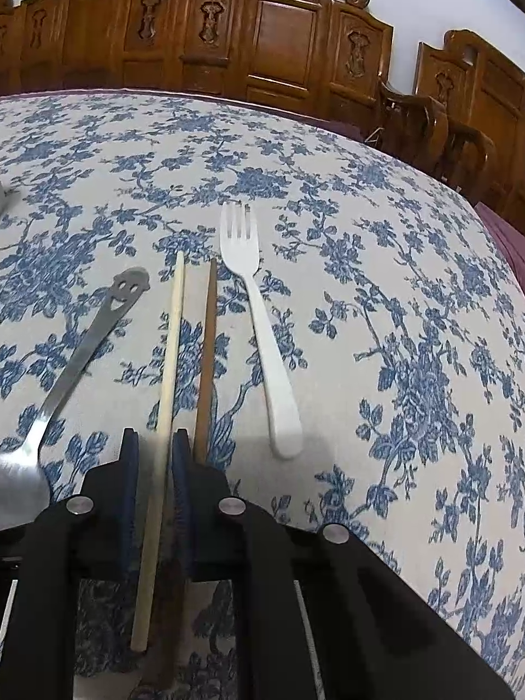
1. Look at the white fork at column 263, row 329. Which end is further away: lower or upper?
Upper.
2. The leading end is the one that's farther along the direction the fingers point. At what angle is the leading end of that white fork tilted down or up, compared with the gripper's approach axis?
41 degrees up.
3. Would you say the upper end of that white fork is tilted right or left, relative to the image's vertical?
Left.
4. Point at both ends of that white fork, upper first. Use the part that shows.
column 224, row 203 and column 291, row 458
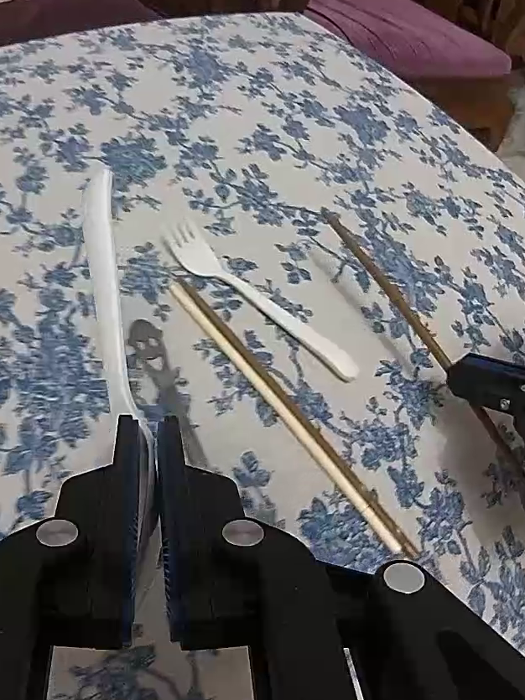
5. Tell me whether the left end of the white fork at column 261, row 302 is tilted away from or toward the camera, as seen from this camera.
Away.
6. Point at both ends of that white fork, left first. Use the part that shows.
column 164, row 233 and column 357, row 374
